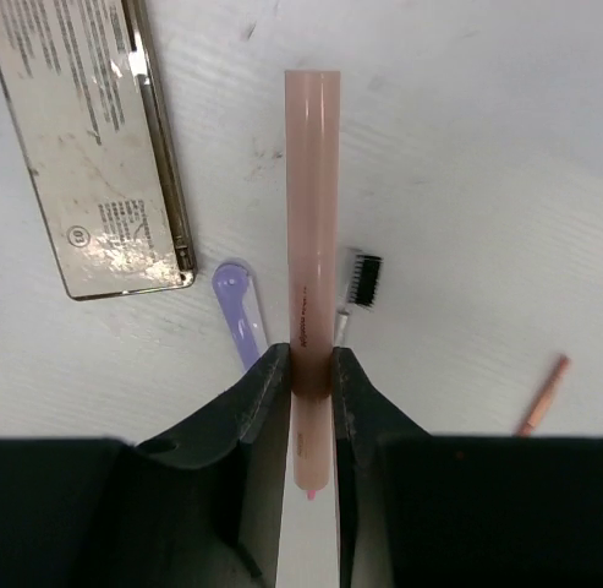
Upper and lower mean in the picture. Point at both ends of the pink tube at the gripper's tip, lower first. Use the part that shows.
[309, 490] and [314, 72]
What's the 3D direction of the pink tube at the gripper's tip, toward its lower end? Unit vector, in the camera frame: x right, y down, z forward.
[0.00, 0.93, 0.38]
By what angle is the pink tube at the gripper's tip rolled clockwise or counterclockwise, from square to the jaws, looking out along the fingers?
clockwise by 1°
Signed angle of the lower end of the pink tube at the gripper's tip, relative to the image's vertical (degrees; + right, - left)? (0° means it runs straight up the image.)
-1
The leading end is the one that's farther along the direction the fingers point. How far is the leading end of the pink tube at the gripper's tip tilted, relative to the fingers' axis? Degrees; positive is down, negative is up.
-62
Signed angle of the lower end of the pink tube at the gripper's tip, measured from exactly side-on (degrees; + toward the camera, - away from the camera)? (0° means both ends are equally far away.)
-25
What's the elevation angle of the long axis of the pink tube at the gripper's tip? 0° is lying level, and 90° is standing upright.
3°
